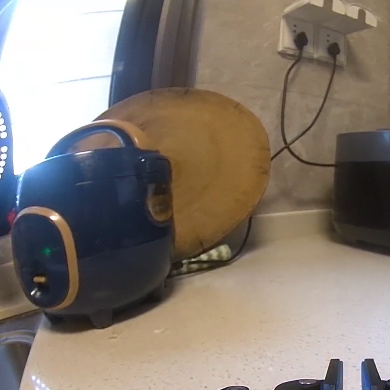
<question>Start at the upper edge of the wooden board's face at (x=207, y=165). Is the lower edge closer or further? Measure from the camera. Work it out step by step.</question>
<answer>Normal (right, down, forward): [-0.01, -0.29, -0.96]
Result: closer</answer>
